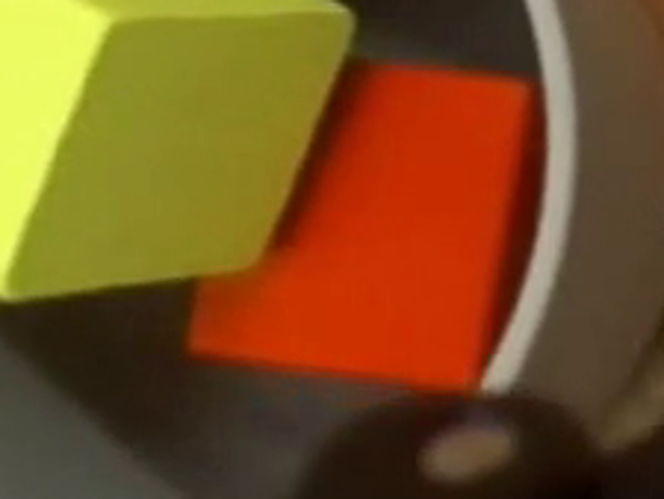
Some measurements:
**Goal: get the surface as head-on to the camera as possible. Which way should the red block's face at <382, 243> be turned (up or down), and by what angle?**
turn it down by 3 deg

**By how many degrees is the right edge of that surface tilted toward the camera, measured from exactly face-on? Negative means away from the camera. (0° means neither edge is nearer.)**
23

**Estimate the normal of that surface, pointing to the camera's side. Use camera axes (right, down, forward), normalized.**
[-0.41, -0.05, -0.91]

